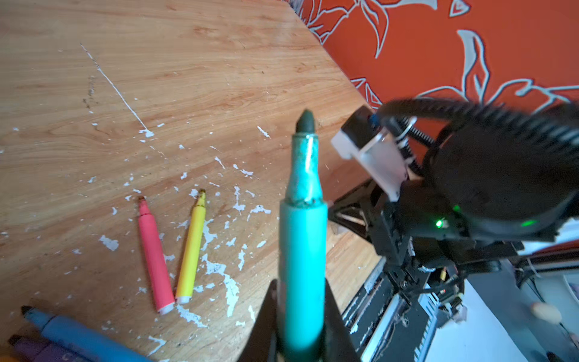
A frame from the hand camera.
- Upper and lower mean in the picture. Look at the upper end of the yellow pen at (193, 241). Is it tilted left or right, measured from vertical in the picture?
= Right.
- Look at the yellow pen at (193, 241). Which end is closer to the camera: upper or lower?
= Lower.
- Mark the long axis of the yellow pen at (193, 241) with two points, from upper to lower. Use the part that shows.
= (202, 189) and (182, 303)
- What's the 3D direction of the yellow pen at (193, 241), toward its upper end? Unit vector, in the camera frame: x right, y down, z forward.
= [-0.04, -0.88, 0.47]
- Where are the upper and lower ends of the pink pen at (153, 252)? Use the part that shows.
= (141, 196) and (166, 313)
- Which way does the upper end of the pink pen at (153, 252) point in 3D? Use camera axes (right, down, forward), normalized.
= [-0.42, -0.86, 0.28]
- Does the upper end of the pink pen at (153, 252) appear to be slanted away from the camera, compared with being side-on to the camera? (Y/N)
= Y
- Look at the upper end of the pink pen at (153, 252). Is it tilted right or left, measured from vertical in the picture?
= Left.
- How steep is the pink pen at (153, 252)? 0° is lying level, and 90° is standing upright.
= 0°.
